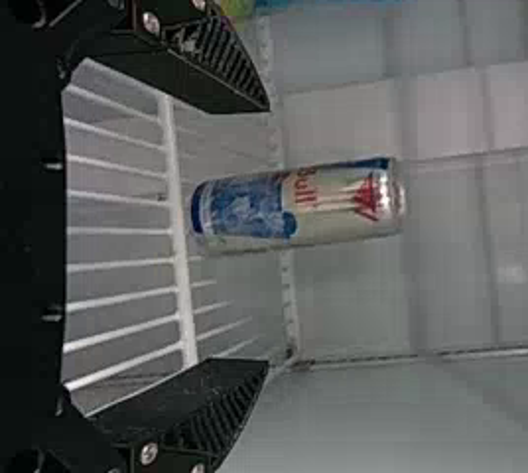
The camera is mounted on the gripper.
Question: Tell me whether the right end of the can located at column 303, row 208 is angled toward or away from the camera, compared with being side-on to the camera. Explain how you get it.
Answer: Ends: right column 403, row 194; left column 191, row 223
Axis, left to right (right, down, forward): [0.89, -0.12, -0.44]
Result: Toward.

